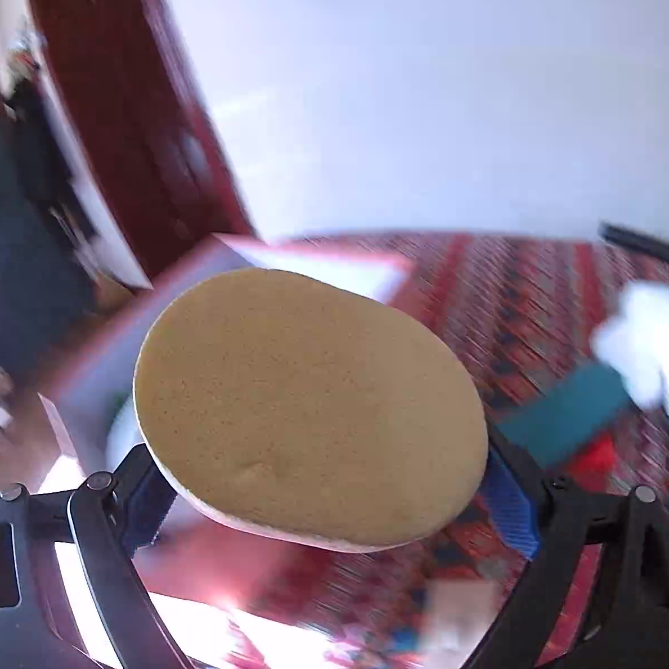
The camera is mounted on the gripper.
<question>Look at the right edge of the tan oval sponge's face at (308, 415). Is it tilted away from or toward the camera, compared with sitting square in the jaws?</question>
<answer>Away</answer>
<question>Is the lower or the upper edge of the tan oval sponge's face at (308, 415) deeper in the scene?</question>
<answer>Upper</answer>
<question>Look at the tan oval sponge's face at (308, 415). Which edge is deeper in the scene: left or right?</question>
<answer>Right</answer>
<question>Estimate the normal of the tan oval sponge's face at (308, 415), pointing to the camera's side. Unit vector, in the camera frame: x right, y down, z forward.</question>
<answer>(0.25, -0.51, -0.82)</answer>
